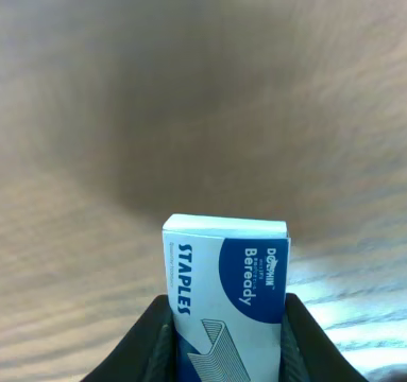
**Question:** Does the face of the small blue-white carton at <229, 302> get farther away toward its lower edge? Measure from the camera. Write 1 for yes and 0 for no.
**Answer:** 1

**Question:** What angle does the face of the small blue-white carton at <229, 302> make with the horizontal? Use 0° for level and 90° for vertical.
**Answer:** 8 degrees.

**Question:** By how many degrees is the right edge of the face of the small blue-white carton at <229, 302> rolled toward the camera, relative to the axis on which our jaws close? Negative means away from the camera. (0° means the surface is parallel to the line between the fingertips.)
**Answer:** 2

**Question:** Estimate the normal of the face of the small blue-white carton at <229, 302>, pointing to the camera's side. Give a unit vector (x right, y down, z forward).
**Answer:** (-0.10, 0.16, -0.98)

